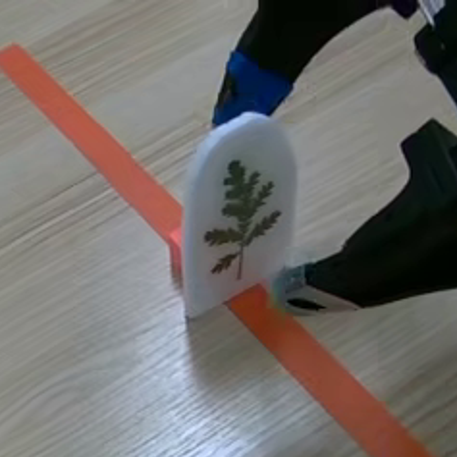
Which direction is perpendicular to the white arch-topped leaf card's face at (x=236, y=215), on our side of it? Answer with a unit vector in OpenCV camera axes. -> [0.46, 0.63, -0.63]
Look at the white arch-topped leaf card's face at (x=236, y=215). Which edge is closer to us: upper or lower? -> Upper.
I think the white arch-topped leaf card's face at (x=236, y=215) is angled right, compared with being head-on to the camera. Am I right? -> Yes.
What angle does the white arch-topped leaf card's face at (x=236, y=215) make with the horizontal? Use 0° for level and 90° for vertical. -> 90°.
